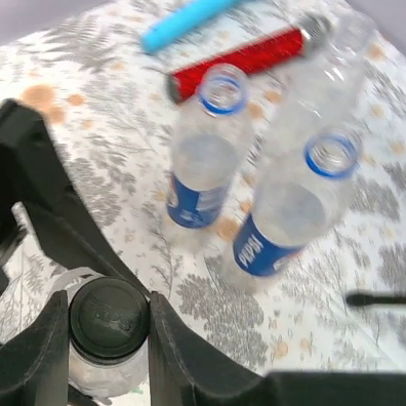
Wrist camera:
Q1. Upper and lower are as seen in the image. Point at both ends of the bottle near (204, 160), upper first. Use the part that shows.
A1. (229, 64) and (182, 246)

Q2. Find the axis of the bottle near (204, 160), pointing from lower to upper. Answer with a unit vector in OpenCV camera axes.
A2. x=0.16, y=-0.59, z=-0.79

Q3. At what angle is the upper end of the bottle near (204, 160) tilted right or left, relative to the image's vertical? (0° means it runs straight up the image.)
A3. right by 14 degrees

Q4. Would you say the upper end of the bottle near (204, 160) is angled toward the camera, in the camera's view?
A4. yes

